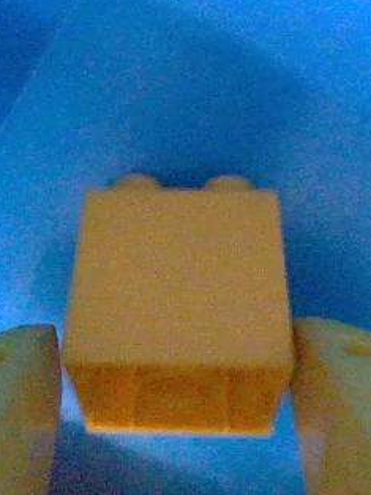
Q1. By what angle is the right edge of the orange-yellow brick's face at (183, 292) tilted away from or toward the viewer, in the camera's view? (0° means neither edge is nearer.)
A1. 1° toward the viewer

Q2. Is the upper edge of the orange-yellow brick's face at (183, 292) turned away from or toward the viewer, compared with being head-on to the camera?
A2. away from the viewer

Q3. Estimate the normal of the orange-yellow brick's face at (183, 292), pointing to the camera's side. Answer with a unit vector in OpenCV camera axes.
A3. x=-0.02, y=-0.46, z=-0.89

